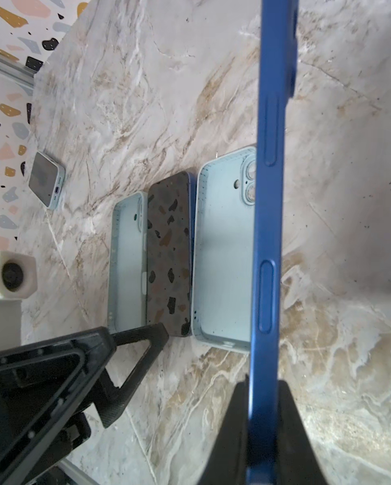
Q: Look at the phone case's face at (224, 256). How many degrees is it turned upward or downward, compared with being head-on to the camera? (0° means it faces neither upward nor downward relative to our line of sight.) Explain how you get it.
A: Normal (right, down, forward): (-0.75, -0.11, -0.65)
Result: Up by 6°
